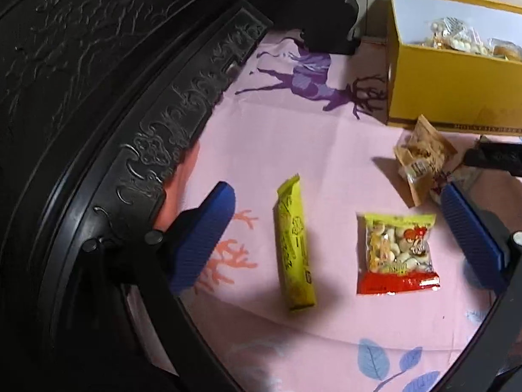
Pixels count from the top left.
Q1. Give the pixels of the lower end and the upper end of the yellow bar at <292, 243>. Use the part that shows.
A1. <300, 311> and <286, 174>

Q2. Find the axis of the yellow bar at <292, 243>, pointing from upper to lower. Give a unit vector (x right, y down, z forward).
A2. x=-0.01, y=0.88, z=-0.47

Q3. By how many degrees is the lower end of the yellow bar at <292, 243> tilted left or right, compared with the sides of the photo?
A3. right by 6°

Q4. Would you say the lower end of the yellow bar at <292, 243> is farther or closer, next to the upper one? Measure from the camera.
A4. closer

